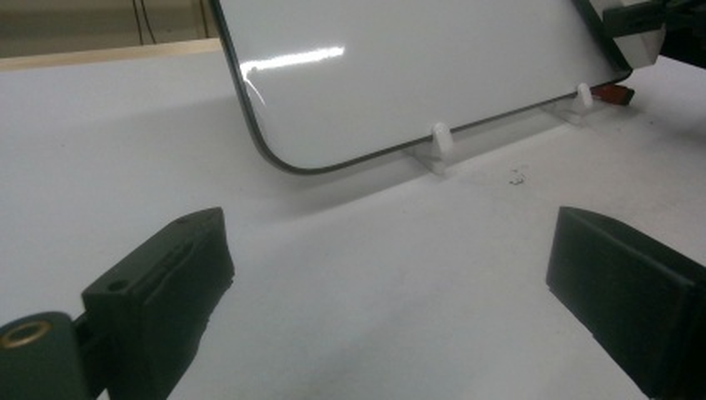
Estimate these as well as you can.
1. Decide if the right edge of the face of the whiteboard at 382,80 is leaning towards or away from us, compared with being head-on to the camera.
Away
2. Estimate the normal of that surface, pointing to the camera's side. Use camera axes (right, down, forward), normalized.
x=0.44, y=-0.03, z=-0.90
